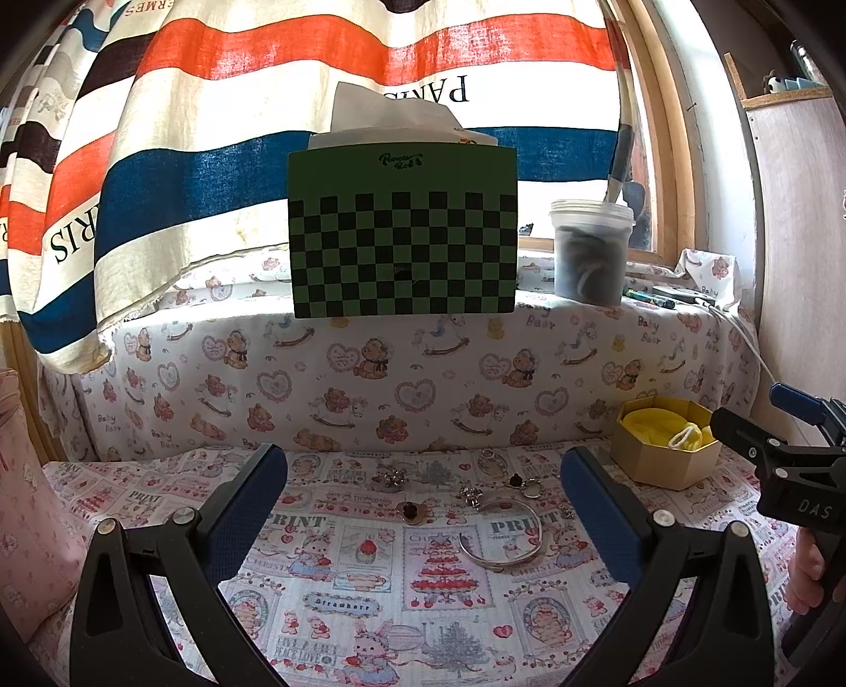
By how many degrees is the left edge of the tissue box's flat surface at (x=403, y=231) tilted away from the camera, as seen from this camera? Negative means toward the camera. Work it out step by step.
Normal (right, down, forward): x=0.05, y=0.34, z=-0.94
Result: 0

